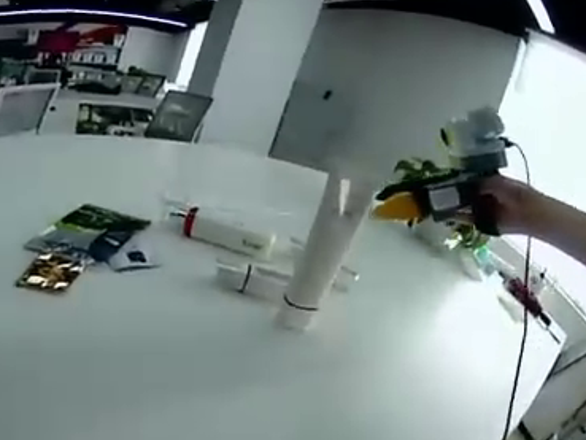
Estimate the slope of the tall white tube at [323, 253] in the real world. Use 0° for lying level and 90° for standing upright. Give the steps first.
Ends: upper [356, 177]; lower [288, 328]
Axis, lower to upper (right, down, forward): (0.34, -0.89, -0.29)
Up: (0.36, -0.88, -0.31)
Result: 89°.
